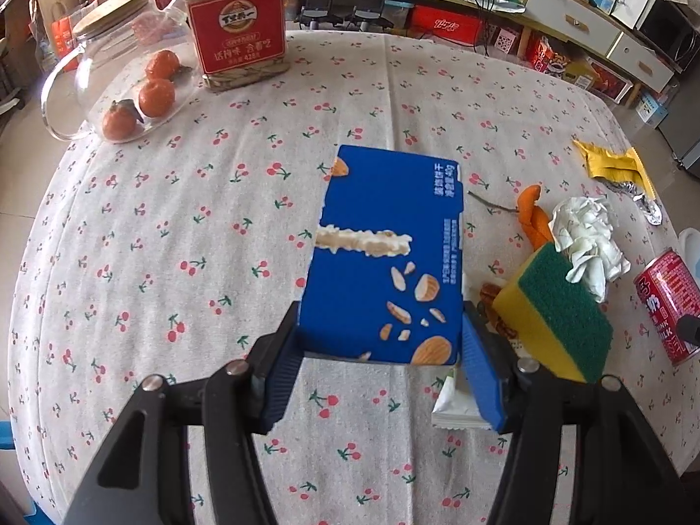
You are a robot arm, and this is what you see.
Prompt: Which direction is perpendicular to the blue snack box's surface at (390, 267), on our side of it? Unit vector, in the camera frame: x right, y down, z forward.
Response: [0.00, -0.30, -0.95]

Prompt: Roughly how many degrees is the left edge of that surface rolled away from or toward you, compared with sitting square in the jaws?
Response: Toward by 4 deg

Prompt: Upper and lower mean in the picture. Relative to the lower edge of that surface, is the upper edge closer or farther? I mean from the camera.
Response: Farther

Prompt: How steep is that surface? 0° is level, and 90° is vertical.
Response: 5 deg

